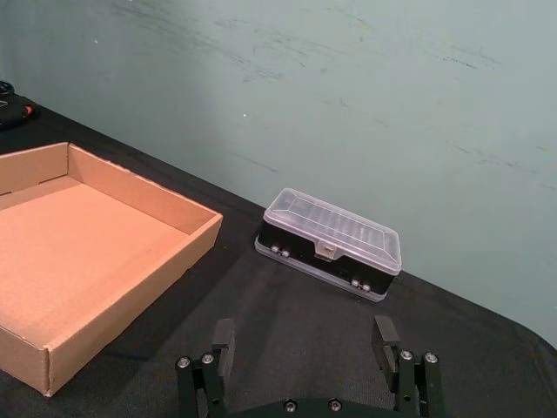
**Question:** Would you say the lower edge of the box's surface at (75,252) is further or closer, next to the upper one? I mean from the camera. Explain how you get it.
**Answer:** Normal (right, down, forward): [0.31, -0.84, -0.44]
Result: closer

